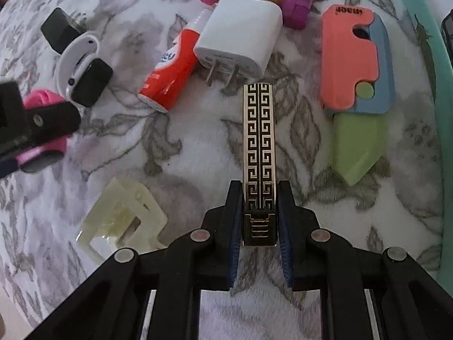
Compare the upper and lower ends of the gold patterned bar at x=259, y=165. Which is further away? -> the upper end
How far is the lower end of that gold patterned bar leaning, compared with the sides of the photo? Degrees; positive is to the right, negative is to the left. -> 2
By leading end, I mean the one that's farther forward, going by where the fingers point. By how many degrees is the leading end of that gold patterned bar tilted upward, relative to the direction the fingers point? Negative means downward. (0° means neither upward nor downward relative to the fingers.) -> 57
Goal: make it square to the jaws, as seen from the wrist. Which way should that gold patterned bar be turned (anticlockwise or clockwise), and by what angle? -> turn it clockwise by 2°
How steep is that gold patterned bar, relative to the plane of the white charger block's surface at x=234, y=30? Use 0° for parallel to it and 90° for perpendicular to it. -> 1°
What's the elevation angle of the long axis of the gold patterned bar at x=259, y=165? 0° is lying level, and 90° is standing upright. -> 1°
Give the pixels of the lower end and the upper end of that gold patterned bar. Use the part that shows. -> x=262, y=246 and x=256, y=83
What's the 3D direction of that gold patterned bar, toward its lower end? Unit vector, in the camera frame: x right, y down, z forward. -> x=0.01, y=0.99, z=-0.12
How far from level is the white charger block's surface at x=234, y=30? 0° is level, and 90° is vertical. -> 1°
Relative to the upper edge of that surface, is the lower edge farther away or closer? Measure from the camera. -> closer
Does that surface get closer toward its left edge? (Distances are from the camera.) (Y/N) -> N
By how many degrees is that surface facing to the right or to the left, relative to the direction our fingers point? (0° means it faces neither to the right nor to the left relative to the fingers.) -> to the left by 10°
